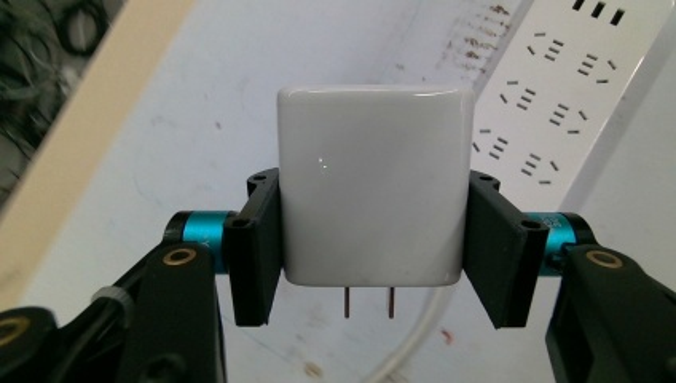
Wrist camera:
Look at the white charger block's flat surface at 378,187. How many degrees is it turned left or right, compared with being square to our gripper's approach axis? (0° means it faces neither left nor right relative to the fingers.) left by 1°
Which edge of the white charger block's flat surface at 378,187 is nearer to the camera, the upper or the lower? the upper edge
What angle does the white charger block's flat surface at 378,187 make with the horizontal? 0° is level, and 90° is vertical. 20°
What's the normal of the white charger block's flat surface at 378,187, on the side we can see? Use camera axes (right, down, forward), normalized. x=-0.01, y=0.21, z=-0.98
